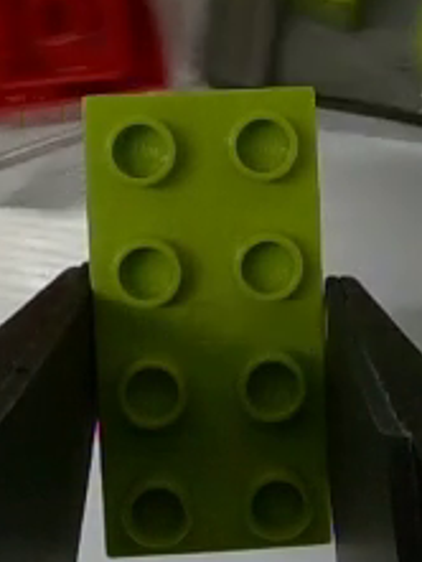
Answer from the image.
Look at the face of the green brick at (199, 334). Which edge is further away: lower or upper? lower
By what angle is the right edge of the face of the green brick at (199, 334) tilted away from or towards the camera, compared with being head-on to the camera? 2 degrees towards
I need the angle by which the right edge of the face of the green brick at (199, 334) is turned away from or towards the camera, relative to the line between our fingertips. 1 degree away
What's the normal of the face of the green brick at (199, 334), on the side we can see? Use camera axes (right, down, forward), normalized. x=-0.02, y=0.11, z=-0.99
